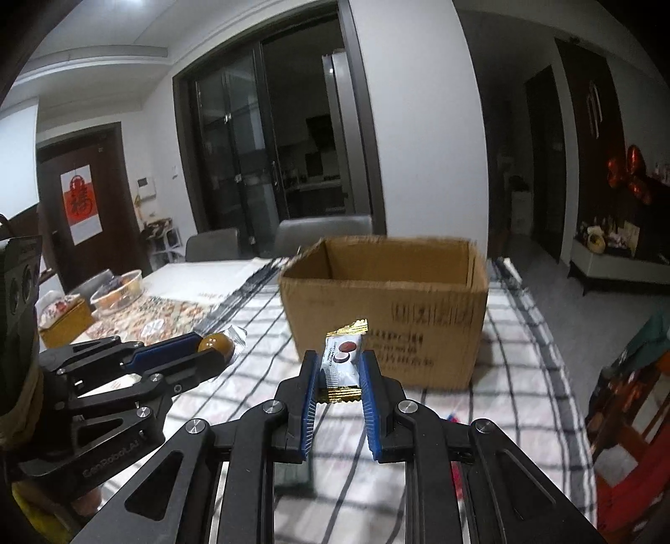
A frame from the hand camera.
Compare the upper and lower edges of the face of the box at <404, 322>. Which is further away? The lower edge
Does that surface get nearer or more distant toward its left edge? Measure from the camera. More distant
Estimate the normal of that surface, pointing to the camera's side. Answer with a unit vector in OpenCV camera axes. [-0.37, 0.45, -0.81]
